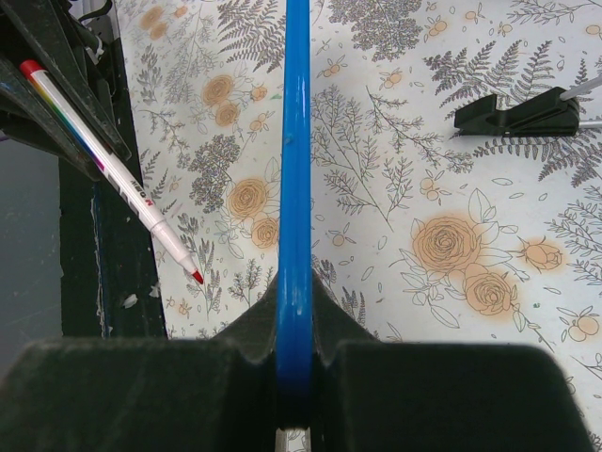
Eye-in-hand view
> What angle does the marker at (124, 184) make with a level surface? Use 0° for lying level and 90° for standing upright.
35 degrees.
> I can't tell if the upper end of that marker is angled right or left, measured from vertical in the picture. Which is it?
Left.
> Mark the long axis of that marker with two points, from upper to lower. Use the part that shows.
(25, 61) and (203, 281)
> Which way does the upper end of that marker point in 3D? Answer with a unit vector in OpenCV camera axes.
x=-0.61, y=-0.79, z=-0.07
